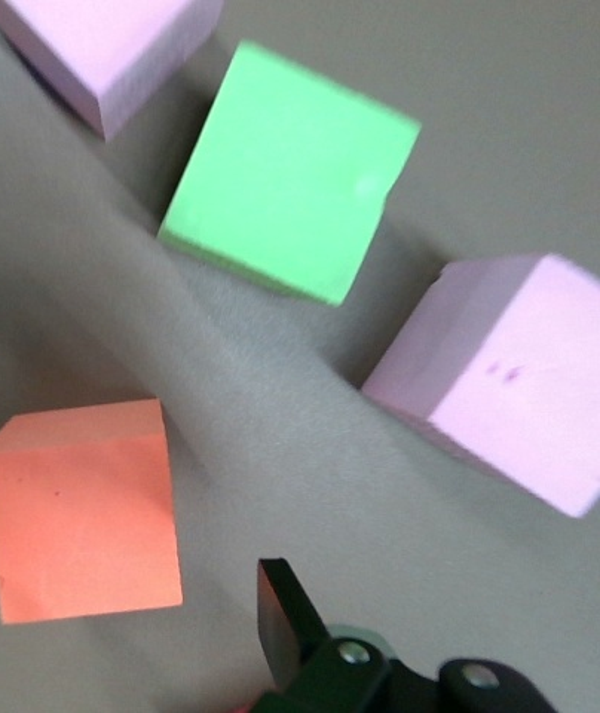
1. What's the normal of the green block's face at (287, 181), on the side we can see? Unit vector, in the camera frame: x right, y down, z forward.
x=0.27, y=0.12, z=-0.96
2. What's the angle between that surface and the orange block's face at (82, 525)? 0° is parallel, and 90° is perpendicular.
2°
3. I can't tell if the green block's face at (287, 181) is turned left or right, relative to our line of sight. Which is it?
right
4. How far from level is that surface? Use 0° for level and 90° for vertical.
1°
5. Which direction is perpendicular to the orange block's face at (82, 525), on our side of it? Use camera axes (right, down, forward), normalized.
x=0.26, y=0.09, z=-0.96
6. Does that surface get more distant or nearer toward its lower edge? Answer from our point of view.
more distant
